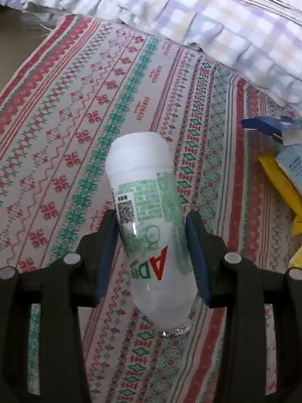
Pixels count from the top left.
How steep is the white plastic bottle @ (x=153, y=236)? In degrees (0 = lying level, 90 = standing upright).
15 degrees
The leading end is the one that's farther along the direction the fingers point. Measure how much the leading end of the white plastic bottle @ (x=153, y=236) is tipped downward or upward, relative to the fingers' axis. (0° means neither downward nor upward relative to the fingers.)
67 degrees up
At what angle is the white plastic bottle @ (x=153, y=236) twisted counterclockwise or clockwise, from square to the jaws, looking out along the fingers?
12 degrees CCW
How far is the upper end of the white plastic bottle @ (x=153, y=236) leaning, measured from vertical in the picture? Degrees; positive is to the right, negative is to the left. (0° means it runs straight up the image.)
-11
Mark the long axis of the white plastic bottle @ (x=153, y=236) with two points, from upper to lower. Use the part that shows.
(x=134, y=132) and (x=174, y=337)
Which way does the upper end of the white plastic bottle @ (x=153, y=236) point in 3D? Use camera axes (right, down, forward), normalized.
[-0.18, -0.98, -0.04]
